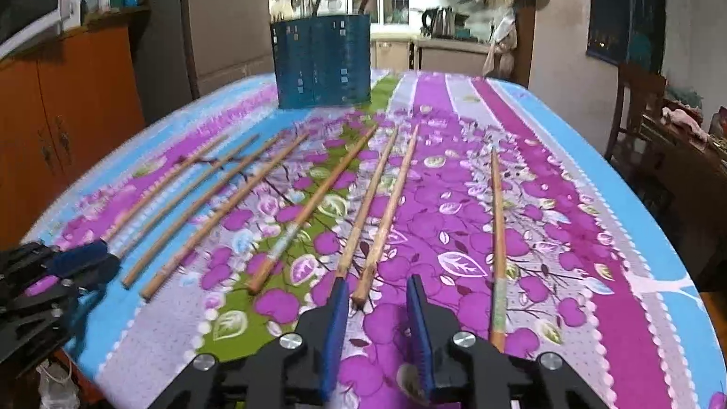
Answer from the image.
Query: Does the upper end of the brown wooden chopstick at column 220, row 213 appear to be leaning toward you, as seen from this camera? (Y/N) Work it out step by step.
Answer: Ends: upper column 307, row 134; lower column 144, row 299
Axis, lower to upper (right, down, forward): [0.29, -0.56, 0.78]
Result: N
